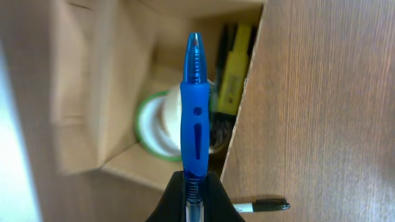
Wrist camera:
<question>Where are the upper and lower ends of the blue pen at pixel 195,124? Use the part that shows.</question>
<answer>195,33 and 195,221</answer>
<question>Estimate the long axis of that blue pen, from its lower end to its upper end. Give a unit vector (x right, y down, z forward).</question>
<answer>(0.01, -0.99, -0.15)</answer>
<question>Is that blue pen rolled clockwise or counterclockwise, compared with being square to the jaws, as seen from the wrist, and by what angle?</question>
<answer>0 degrees.</answer>
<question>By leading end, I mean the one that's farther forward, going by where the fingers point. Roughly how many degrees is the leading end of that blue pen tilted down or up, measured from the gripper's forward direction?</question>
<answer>Up by 73 degrees.</answer>
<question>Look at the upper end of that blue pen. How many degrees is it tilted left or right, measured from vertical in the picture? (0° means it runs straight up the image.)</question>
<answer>0 degrees.</answer>
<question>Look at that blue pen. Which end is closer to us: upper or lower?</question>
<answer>Upper.</answer>
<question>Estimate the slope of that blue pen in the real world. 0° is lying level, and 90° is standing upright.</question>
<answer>4 degrees.</answer>
